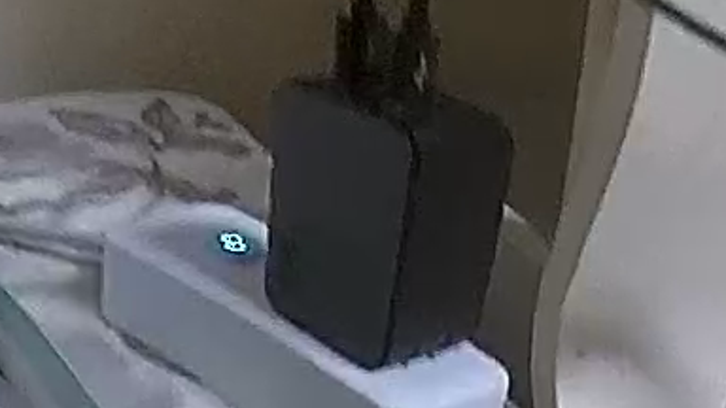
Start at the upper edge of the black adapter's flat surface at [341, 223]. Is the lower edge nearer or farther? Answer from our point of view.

Farther.

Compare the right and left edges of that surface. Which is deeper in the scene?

Left.

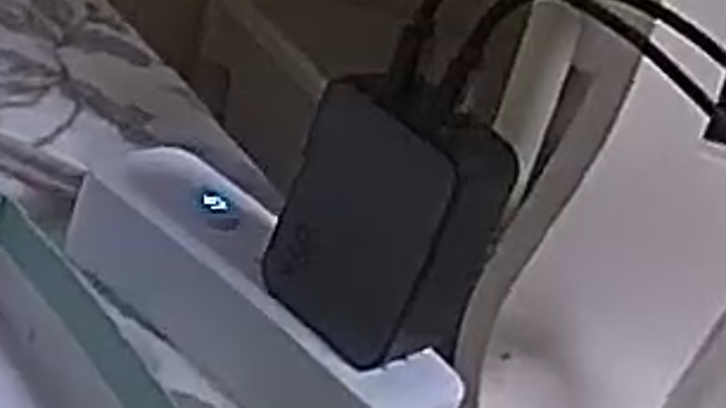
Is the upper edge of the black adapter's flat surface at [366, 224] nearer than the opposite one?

Yes.

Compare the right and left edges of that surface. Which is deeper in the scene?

Left.

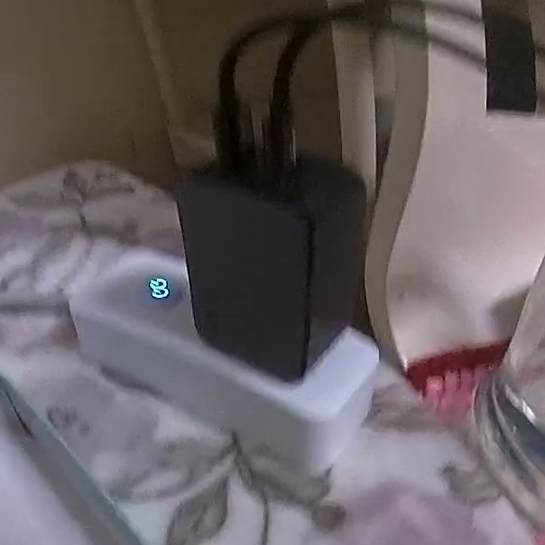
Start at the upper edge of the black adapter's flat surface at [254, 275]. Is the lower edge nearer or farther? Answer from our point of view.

Farther.

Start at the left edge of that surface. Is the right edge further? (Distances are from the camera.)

No.

